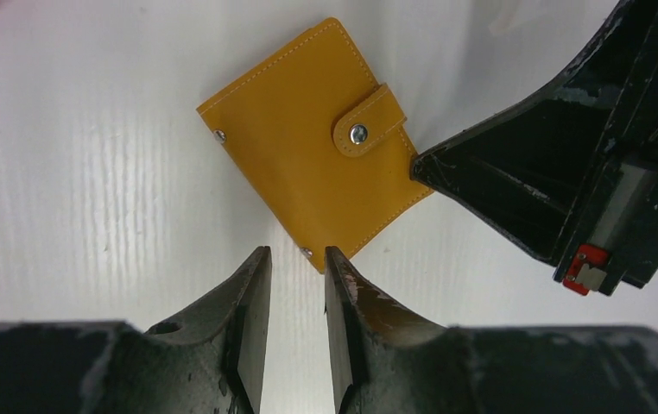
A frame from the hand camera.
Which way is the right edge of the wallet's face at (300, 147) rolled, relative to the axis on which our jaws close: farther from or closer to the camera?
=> farther
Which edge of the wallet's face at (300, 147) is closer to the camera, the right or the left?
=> left
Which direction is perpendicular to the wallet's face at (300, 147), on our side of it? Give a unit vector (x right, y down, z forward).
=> x=0.28, y=0.20, z=-0.94
